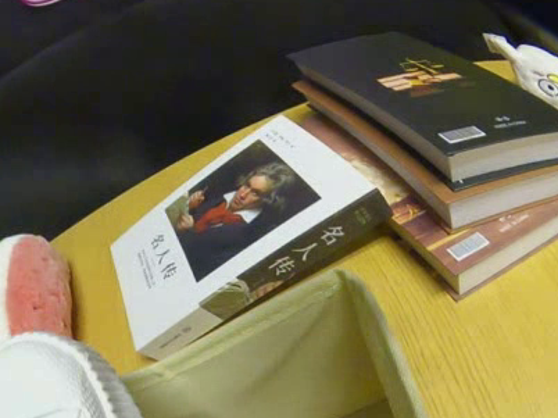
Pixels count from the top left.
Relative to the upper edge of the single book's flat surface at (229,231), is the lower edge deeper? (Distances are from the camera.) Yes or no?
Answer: No
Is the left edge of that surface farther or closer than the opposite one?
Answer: Farther
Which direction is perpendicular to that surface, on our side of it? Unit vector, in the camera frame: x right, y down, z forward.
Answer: x=-0.52, y=-0.54, z=-0.66
